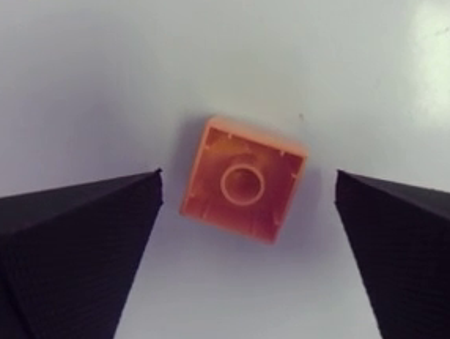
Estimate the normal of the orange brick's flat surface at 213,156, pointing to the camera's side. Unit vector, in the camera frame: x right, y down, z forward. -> x=-0.18, y=0.25, z=-0.95
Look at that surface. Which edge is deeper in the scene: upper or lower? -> Lower
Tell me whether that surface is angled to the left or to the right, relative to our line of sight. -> Left
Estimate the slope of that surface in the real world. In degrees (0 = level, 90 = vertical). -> 2°
